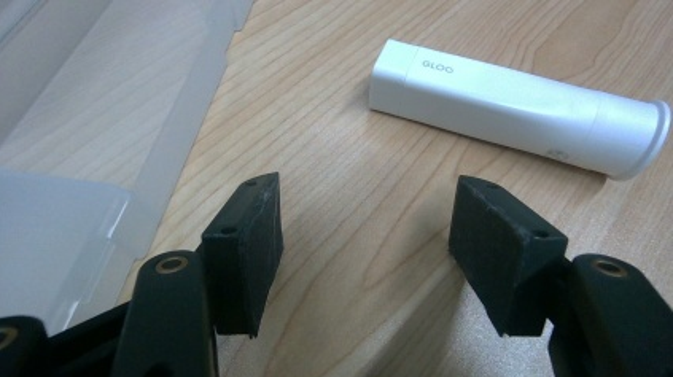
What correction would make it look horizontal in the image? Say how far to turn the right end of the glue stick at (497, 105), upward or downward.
turn it 17 degrees up
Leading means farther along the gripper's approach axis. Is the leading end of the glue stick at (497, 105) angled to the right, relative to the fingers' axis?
no
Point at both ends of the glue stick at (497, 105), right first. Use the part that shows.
(657, 154) and (372, 67)
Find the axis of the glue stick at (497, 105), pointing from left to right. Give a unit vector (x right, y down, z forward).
[0.92, 0.35, -0.18]
